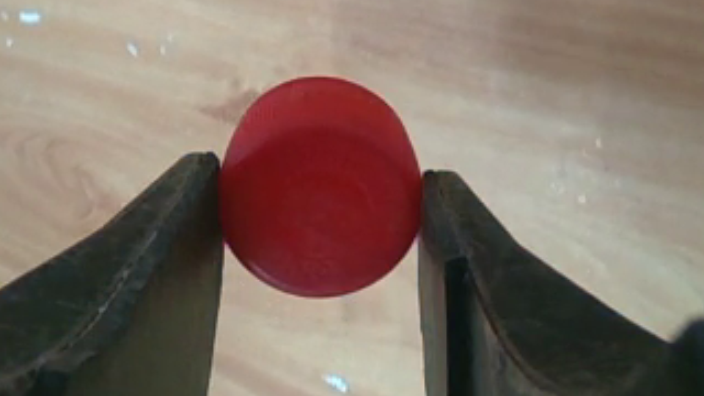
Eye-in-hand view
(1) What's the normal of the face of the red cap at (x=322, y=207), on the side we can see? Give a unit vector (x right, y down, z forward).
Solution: x=0.00, y=0.37, z=-0.93
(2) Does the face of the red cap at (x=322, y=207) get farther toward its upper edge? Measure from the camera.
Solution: nope
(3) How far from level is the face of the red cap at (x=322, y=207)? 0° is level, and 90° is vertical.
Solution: 33°
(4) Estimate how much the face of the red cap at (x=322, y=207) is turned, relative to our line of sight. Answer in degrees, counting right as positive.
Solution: -2
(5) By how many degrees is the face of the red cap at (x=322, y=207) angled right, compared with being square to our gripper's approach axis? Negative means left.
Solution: 1
